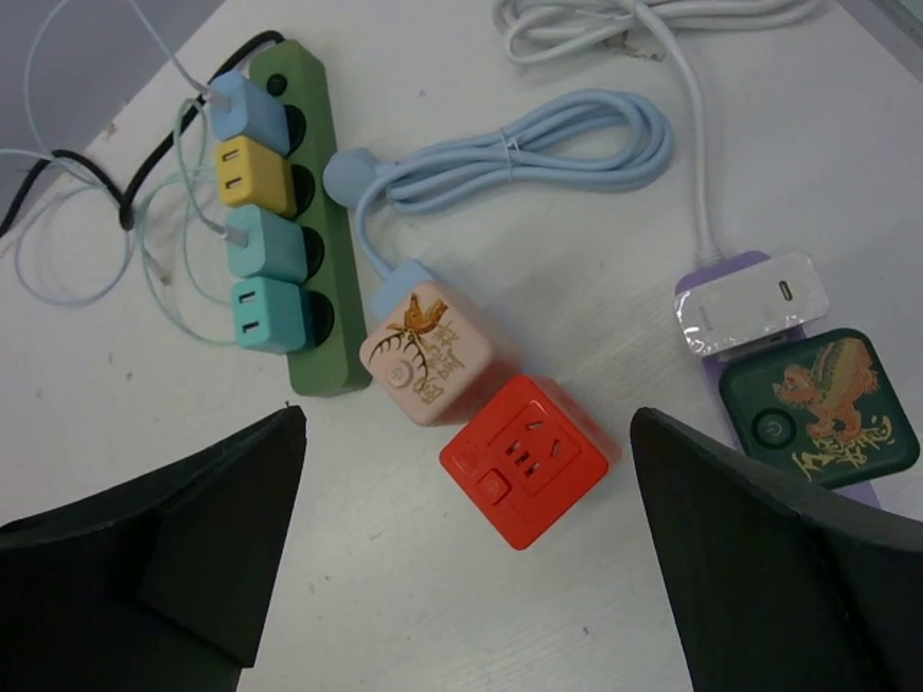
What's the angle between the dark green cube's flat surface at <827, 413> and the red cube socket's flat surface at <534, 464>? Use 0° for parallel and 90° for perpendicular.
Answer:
3 deg
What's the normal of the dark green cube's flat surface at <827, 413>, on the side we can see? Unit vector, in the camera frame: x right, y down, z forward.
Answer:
[-0.41, -0.07, -0.91]
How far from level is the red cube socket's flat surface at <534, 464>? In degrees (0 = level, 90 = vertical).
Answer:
0 deg
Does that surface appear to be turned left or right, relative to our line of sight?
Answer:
left
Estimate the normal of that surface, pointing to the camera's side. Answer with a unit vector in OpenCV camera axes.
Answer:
[-0.36, -0.09, -0.93]
